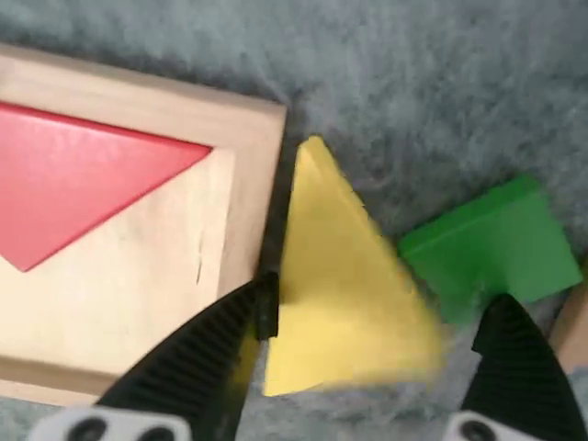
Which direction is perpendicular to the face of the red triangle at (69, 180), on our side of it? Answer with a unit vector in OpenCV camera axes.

x=-0.05, y=0.59, z=-0.80

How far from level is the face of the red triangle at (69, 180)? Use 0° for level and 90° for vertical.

2 degrees

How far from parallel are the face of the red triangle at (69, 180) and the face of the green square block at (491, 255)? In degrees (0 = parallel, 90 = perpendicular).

2 degrees

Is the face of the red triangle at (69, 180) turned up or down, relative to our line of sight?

Down

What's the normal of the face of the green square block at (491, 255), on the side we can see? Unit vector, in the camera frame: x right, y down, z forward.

x=-0.09, y=0.59, z=-0.80

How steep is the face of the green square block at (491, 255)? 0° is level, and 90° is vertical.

3 degrees

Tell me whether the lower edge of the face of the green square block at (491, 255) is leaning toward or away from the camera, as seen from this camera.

Away from the camera

